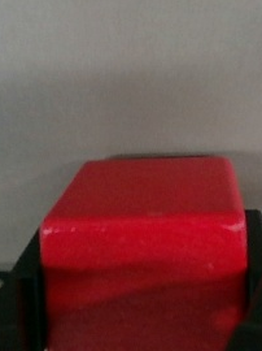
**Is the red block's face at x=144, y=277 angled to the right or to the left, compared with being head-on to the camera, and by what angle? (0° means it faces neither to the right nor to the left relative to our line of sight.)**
To the left by 5 deg.

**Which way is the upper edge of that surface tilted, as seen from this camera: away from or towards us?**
Towards us.

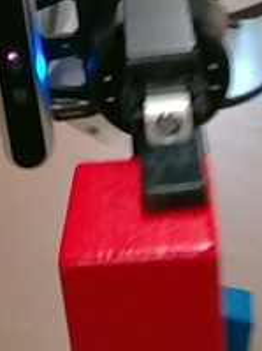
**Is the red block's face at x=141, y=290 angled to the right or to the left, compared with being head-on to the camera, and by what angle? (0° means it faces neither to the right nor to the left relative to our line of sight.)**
To the left by 4 deg.

